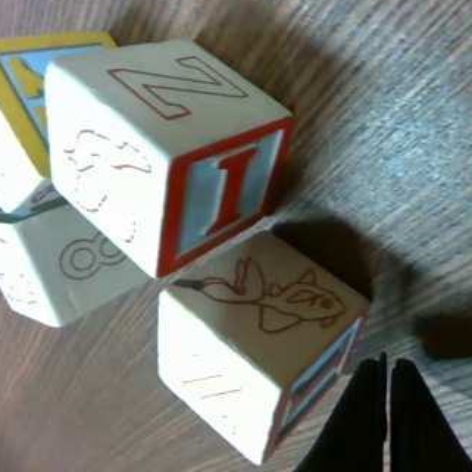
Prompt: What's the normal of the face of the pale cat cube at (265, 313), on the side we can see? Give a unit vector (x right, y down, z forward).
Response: [0.14, -0.73, -0.67]

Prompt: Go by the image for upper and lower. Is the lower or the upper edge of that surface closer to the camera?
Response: Lower.

